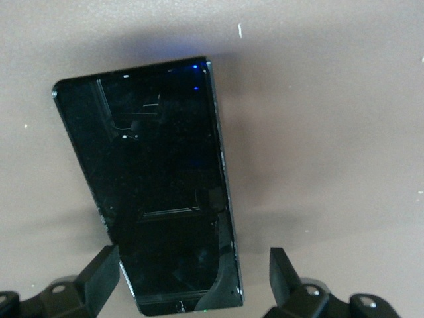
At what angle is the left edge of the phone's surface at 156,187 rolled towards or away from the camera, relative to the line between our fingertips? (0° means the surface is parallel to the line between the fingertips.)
1° towards

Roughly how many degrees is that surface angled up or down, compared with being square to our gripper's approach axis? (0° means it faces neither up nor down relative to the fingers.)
19° down

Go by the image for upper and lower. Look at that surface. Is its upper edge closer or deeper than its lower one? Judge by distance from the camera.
closer

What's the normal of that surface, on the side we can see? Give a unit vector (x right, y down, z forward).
(0.03, 0.43, -0.90)

